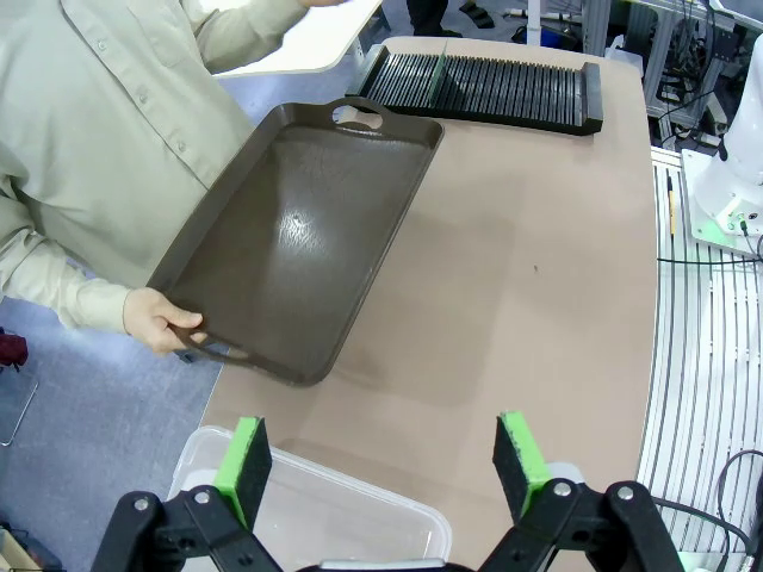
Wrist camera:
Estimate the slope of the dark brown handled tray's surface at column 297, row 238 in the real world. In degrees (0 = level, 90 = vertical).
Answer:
0°
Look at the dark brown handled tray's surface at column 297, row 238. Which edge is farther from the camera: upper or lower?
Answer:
upper
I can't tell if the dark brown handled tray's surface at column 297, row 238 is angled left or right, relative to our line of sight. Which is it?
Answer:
left
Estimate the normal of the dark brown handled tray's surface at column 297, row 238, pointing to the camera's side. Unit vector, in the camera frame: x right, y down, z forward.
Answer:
(-0.19, -0.44, -0.88)
